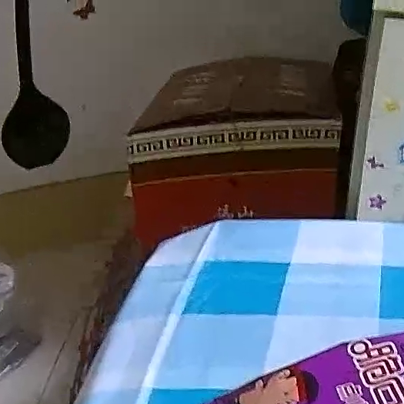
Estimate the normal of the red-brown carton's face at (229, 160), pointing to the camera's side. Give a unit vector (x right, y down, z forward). x=-0.14, y=0.39, z=-0.91
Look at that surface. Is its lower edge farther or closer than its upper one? farther
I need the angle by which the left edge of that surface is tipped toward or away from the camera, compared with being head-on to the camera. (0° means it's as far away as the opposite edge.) away by 7°
